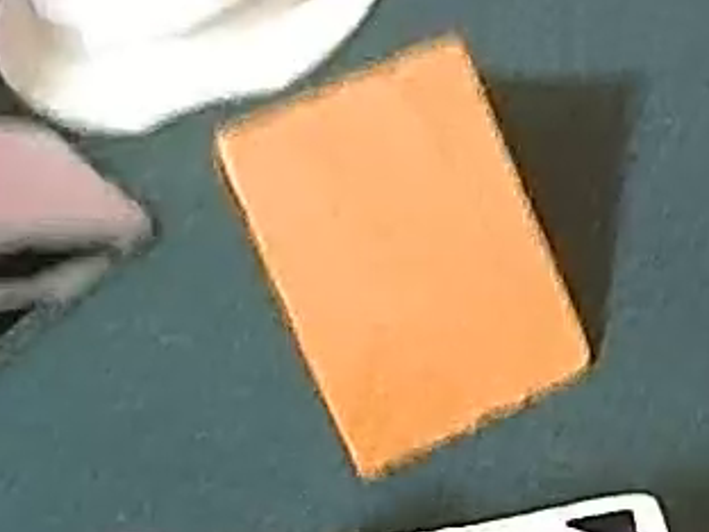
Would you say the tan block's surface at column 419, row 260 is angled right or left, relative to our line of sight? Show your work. Normal (right, down, forward): (0.10, 0.04, -0.99)
Result: right
